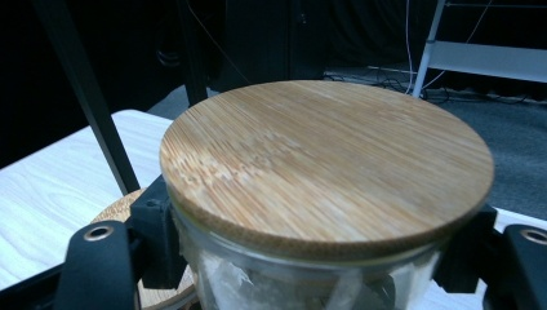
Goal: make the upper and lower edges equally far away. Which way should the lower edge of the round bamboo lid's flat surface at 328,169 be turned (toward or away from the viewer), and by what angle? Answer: Turn it away from the viewer by 52°
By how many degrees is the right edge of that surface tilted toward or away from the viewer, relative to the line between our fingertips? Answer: Toward by 1°
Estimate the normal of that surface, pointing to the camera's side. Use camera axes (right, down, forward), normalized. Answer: x=0.00, y=-0.81, z=-0.58
